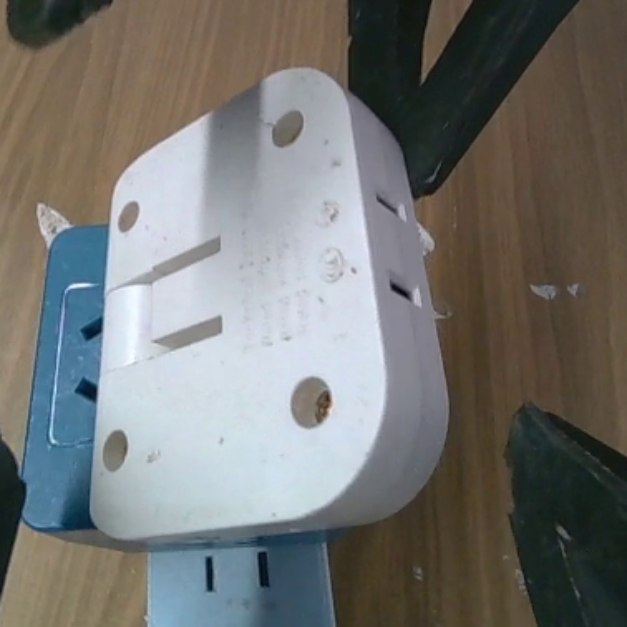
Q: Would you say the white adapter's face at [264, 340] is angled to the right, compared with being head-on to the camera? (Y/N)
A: N
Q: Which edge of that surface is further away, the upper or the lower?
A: Upper
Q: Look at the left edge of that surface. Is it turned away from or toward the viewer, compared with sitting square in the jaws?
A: Away
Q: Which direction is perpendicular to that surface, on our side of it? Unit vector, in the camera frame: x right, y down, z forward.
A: [-0.57, -0.24, -0.79]
